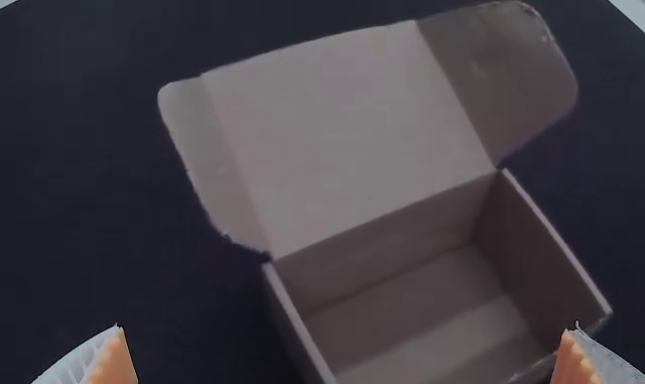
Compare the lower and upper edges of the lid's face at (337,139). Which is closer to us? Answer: the lower edge
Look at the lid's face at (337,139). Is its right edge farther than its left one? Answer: yes
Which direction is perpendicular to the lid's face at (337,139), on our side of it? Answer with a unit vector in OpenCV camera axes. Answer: (0.19, -0.28, -0.94)
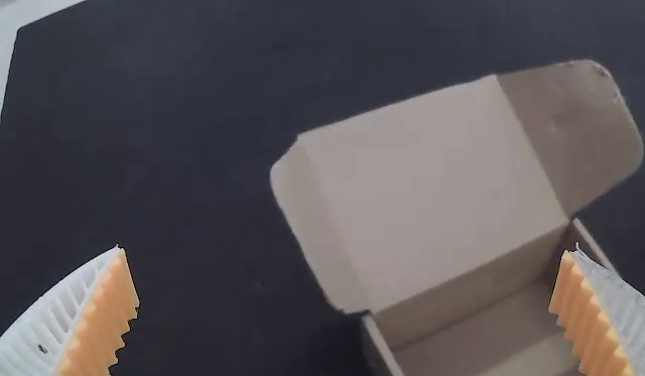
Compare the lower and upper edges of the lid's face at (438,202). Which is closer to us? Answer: the lower edge
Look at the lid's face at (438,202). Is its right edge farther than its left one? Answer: yes
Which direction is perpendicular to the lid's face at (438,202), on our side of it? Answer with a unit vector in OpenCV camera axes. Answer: (0.09, -0.28, -0.96)
